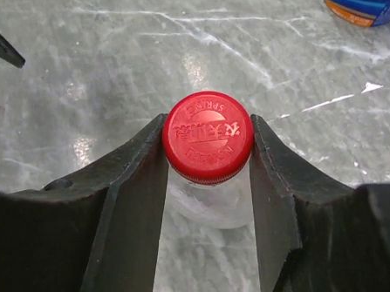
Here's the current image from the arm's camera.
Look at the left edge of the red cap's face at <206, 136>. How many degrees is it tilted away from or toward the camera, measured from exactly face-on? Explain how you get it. Normal (right, down, forward): x=-0.09, y=-0.36, z=-0.93
Result: 4 degrees away from the camera.
